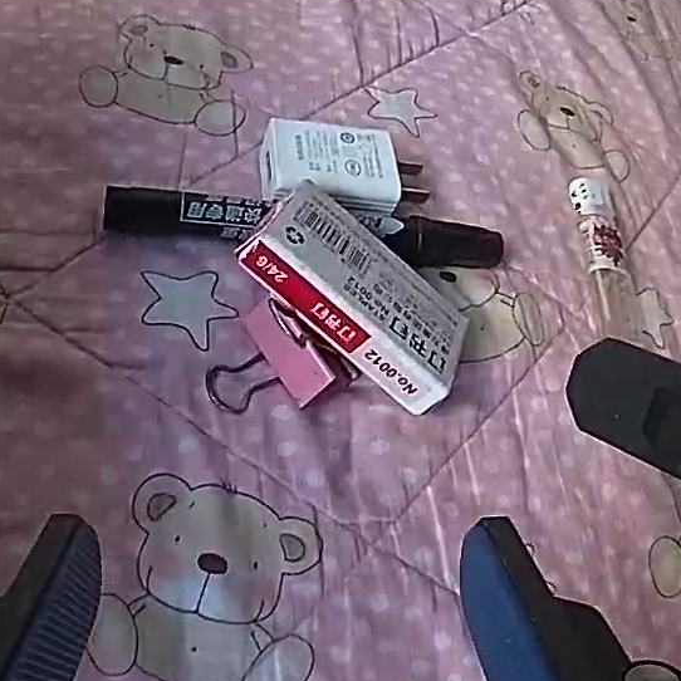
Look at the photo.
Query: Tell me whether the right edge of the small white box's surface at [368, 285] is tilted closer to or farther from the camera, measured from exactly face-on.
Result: farther
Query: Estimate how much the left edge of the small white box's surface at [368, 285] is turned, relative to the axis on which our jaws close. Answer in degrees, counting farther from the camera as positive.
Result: -33
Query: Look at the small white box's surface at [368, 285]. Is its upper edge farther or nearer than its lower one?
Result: farther
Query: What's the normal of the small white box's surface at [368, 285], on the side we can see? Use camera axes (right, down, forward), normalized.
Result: x=0.61, y=-0.51, z=-0.61
